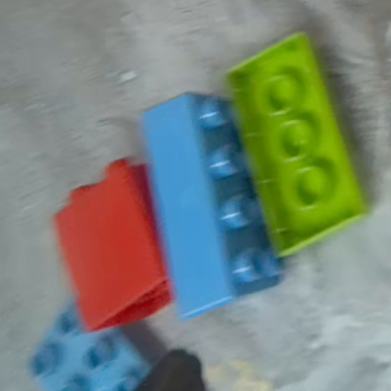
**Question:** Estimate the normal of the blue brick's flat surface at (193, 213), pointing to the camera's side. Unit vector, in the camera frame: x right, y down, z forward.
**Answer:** x=-0.55, y=-0.01, z=-0.83

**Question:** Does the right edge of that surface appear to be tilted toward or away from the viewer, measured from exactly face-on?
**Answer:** Toward.

